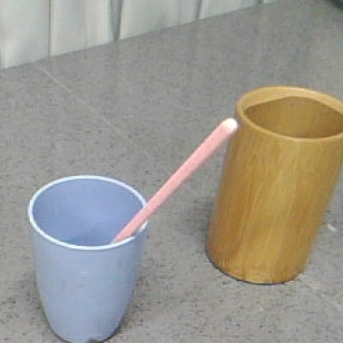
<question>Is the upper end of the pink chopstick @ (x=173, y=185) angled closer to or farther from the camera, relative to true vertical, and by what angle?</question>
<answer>3 degrees closer</answer>
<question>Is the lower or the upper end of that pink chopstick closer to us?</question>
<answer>upper</answer>
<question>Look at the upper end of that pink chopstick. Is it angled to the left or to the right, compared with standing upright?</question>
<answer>right</answer>
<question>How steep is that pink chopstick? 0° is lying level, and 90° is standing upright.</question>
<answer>60 degrees</answer>
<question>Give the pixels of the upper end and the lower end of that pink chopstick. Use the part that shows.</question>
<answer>(x=235, y=120) and (x=115, y=245)</answer>
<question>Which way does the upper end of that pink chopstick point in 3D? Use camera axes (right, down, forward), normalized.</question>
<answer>x=0.58, y=-0.63, z=-0.51</answer>
